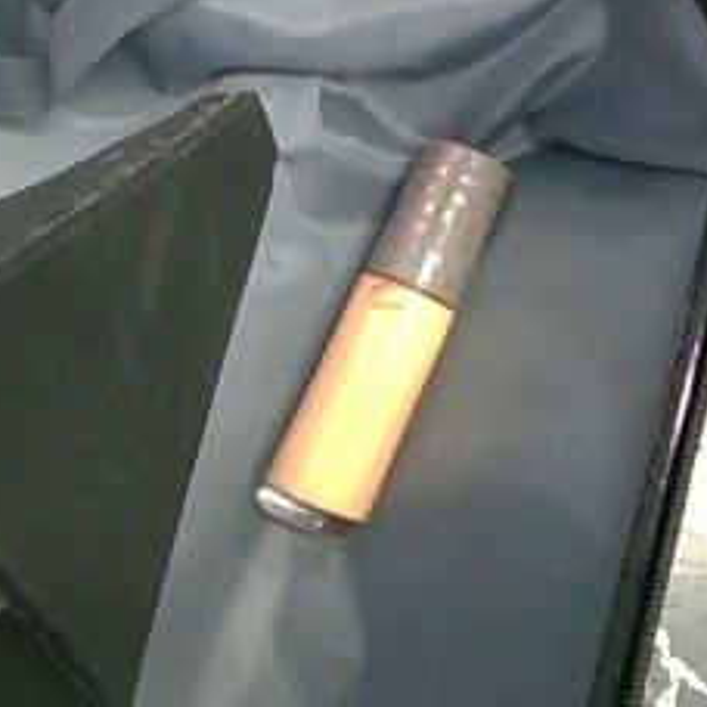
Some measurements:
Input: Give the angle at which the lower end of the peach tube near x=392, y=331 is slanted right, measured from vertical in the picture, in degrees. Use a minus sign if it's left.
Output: -26
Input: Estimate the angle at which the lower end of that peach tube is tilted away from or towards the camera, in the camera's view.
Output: towards by 5 deg
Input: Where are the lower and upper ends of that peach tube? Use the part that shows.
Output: x=298, y=528 and x=477, y=153
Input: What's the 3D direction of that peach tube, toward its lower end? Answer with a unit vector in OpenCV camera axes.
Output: x=-0.43, y=0.90, z=-0.05
